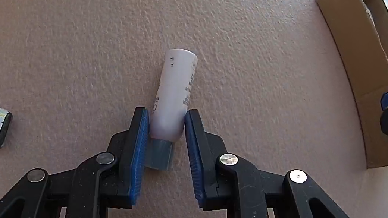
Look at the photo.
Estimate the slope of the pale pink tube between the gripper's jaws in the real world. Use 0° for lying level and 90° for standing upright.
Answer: 1°.
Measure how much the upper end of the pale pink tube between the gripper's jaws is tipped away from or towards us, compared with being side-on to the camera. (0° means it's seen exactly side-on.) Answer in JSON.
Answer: {"direction": "away", "degrees": 18}
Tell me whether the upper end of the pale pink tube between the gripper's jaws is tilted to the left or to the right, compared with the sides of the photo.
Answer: Right.
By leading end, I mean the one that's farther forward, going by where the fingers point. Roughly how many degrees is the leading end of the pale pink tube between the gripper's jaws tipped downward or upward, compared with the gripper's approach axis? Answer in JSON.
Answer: {"direction": "up", "degrees": 44}
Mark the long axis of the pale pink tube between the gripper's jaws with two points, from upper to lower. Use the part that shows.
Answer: (184, 49) and (154, 169)
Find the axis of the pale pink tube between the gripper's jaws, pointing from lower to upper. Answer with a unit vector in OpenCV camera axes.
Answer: x=0.19, y=-0.93, z=0.32
